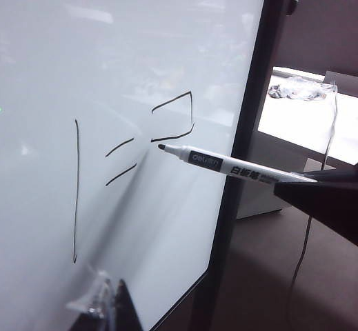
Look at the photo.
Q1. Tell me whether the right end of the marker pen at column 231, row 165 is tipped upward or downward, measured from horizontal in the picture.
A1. Downward.

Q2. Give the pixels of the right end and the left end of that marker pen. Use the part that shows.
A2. column 315, row 187 and column 157, row 147

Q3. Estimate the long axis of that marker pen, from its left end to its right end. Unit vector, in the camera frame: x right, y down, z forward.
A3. [0.94, 0.26, -0.23]

